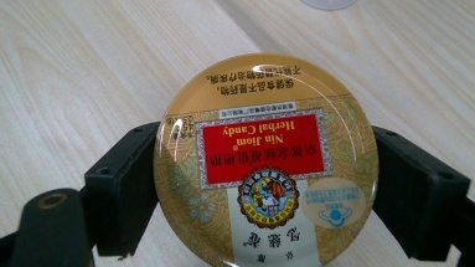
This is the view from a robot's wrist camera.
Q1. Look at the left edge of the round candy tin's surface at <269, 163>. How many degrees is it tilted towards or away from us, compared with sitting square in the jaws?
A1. Away by 3°

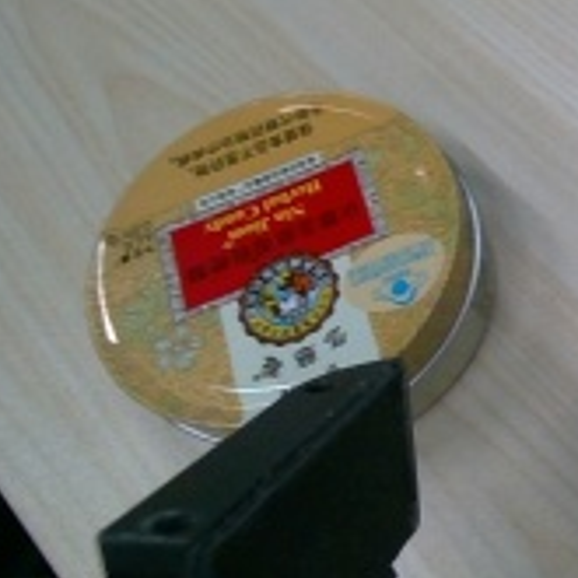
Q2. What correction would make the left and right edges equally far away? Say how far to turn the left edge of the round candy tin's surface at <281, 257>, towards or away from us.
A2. Turn it towards us by 32°

